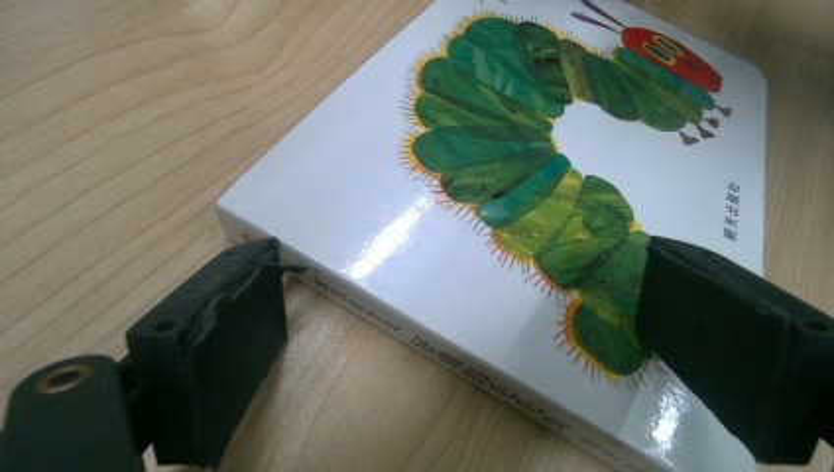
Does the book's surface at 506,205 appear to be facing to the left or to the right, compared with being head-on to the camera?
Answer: Right.
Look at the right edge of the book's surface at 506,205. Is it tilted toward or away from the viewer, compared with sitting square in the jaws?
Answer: Away.
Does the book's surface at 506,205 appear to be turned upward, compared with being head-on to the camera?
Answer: Yes.
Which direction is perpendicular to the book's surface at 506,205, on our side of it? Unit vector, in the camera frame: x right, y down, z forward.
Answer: x=0.20, y=-0.49, z=-0.85
